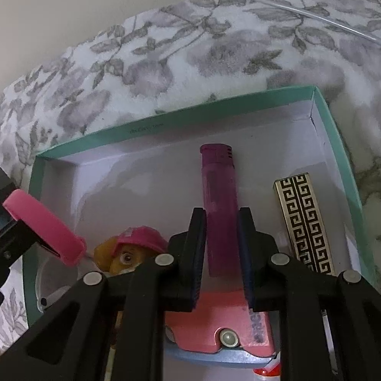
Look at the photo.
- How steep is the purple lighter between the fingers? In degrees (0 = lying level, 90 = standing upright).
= 6°
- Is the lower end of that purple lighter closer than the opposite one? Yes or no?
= yes
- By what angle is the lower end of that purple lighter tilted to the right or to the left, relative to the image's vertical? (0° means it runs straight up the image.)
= right by 6°
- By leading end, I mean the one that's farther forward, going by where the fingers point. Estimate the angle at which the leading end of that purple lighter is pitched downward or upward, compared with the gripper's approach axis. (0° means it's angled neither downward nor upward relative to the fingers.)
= up by 43°
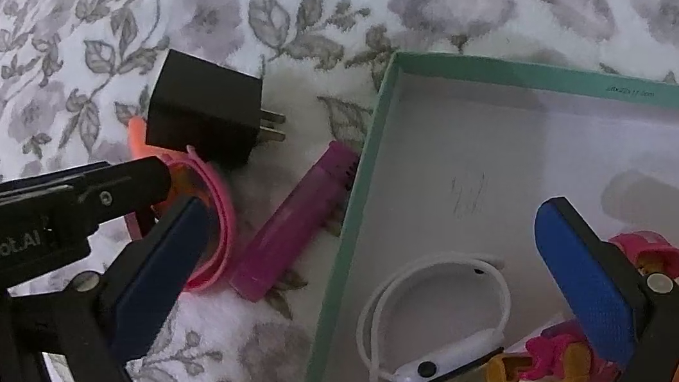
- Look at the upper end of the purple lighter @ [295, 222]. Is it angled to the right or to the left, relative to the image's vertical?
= right
